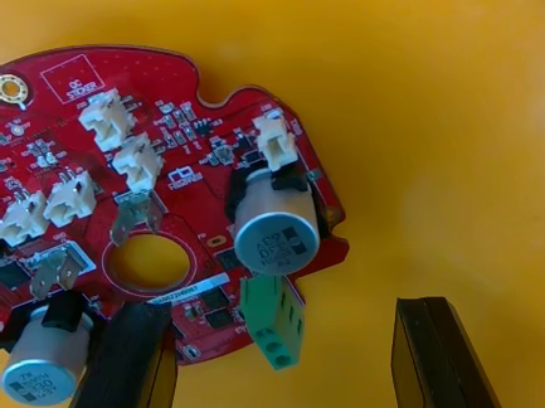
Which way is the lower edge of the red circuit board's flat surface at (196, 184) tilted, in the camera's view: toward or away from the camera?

away

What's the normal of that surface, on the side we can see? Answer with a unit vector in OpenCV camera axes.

[0.08, 0.65, -0.76]

